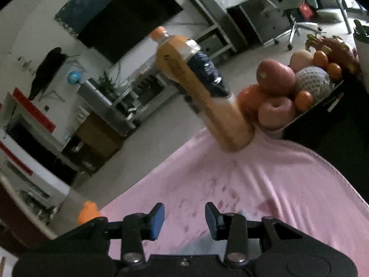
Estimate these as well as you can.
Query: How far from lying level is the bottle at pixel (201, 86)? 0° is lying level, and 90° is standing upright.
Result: 86°.
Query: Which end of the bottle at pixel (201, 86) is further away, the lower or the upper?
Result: The lower end.
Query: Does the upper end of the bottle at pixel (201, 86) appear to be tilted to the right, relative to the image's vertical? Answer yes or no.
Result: No.
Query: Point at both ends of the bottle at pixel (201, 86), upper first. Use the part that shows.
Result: (154, 29) and (242, 148)
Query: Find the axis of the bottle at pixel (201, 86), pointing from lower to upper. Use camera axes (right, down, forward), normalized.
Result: [-0.59, -0.69, -0.41]
